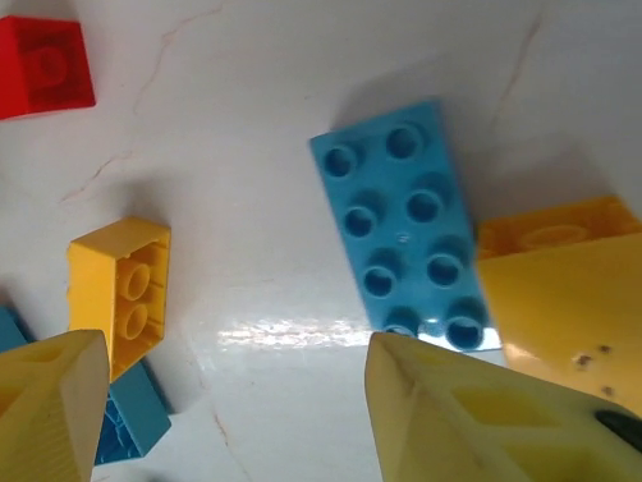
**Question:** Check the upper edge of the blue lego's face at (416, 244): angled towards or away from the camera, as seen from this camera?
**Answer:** Towards.

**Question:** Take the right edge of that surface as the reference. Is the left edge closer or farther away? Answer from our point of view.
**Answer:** Farther away.

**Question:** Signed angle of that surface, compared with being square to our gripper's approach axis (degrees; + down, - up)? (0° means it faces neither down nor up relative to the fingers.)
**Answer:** -13

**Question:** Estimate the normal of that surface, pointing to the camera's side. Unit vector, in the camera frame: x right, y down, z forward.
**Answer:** x=-0.32, y=0.32, z=-0.89

